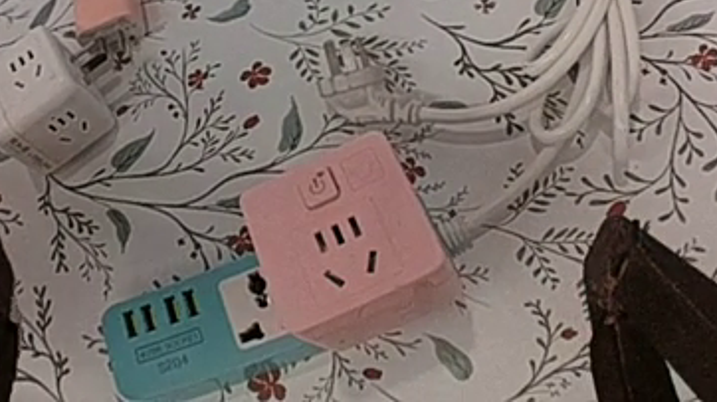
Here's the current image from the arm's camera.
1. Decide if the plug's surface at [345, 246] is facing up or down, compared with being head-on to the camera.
Up
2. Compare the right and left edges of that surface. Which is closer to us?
Right
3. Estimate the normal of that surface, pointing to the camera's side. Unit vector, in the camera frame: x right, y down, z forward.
[-0.23, -0.31, -0.92]
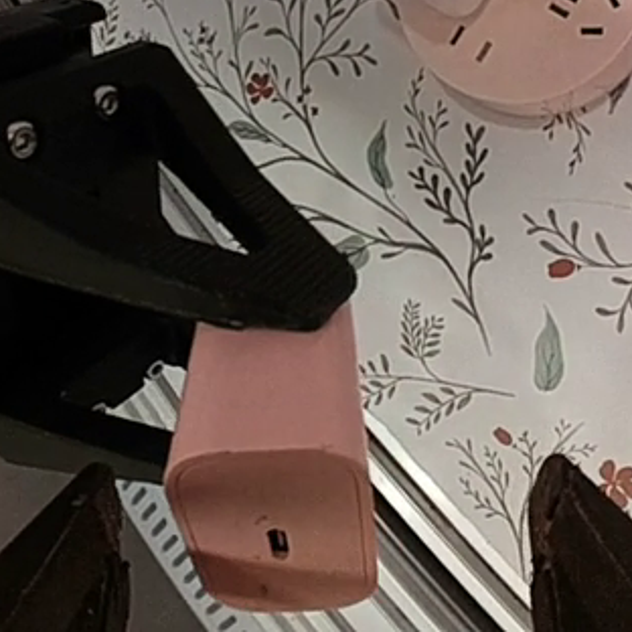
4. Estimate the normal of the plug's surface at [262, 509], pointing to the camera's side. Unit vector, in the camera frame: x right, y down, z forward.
[-0.03, 0.59, -0.81]
